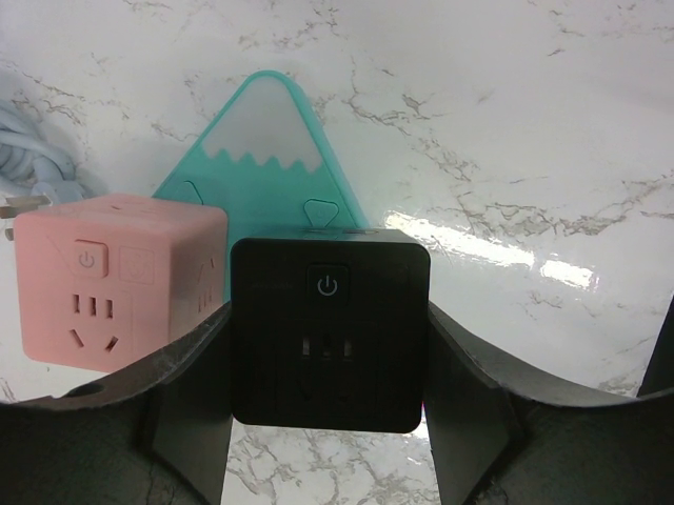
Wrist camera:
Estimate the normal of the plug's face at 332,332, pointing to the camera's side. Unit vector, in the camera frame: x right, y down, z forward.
[0.01, 0.04, -1.00]

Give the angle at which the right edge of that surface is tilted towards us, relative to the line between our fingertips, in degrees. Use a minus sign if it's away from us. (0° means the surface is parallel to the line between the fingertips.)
0

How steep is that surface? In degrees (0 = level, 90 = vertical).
3 degrees

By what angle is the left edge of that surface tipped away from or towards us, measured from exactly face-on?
0 degrees

